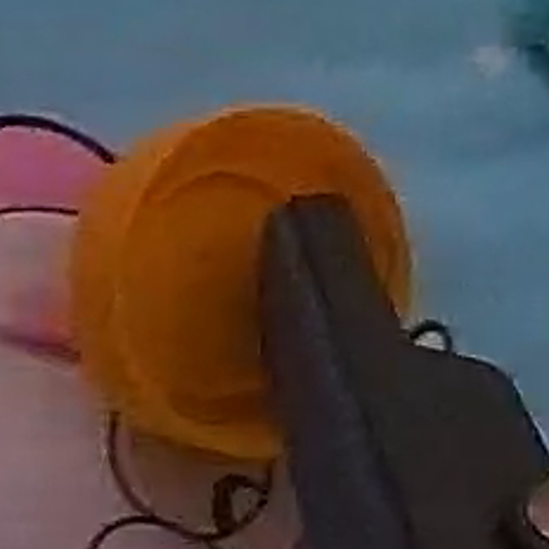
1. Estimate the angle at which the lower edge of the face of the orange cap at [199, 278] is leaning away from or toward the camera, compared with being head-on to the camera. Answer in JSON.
{"direction": "away", "degrees": 4}
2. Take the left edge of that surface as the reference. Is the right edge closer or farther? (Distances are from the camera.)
Farther
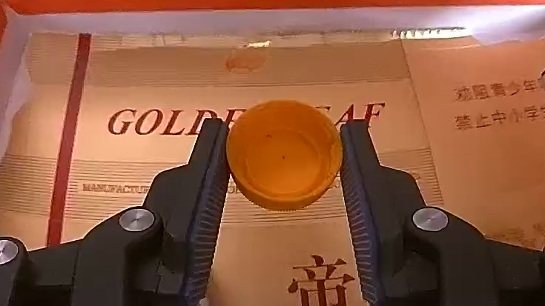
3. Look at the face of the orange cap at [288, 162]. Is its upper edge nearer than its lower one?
No
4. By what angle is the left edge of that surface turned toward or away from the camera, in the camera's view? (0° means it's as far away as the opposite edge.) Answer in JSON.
{"direction": "toward", "degrees": 5}
